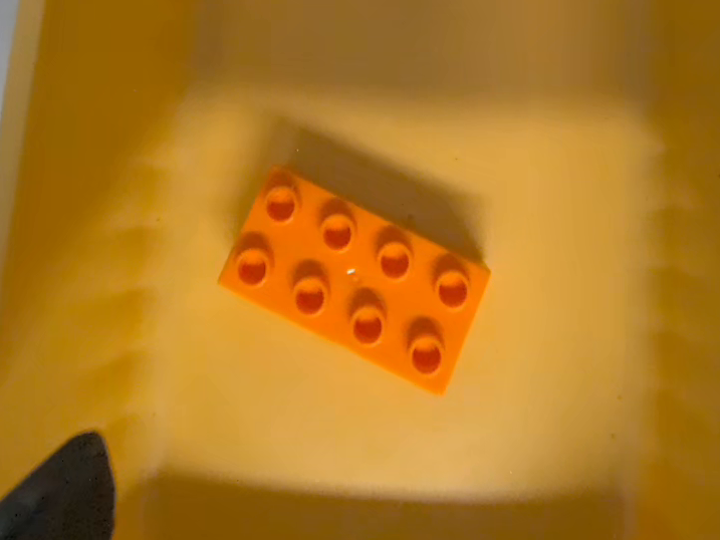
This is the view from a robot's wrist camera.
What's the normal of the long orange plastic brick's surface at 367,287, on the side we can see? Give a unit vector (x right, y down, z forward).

[-0.10, 0.11, -0.99]

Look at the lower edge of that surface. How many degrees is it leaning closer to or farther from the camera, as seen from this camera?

7 degrees farther

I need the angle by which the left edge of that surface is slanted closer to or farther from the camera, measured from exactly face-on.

5 degrees farther

